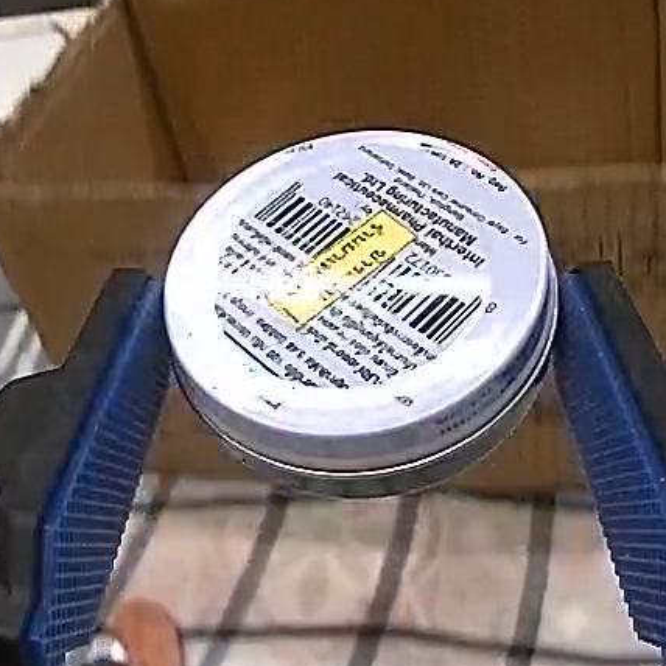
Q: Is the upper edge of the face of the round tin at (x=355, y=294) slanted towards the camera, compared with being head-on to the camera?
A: No
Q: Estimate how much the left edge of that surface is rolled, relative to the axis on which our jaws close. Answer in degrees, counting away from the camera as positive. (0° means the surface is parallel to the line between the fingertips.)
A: 7
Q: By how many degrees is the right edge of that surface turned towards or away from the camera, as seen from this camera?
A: 8 degrees towards the camera
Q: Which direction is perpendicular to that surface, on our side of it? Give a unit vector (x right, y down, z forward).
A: [-0.14, -0.44, -0.89]
